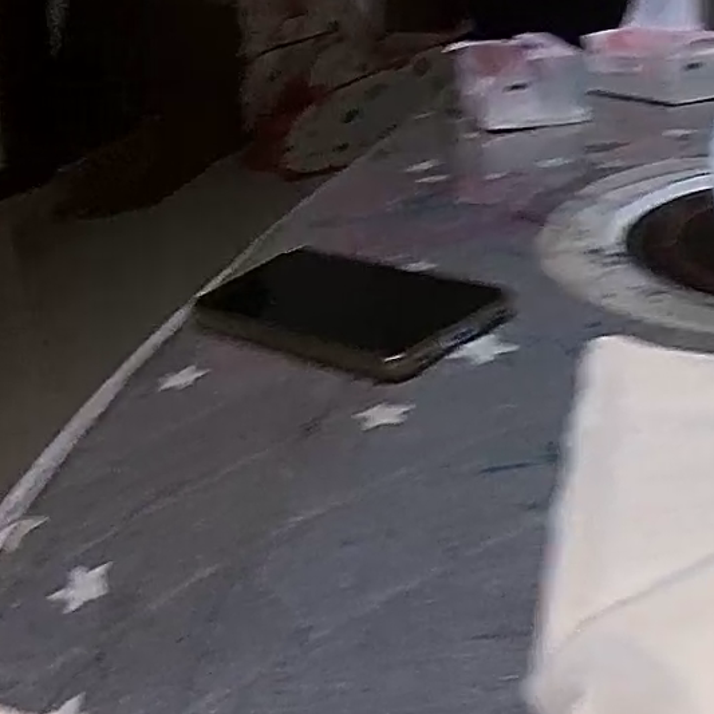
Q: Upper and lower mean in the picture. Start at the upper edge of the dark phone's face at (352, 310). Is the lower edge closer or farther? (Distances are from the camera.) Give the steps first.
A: Normal (right, down, forward): x=-0.20, y=-0.89, z=-0.41
Result: closer
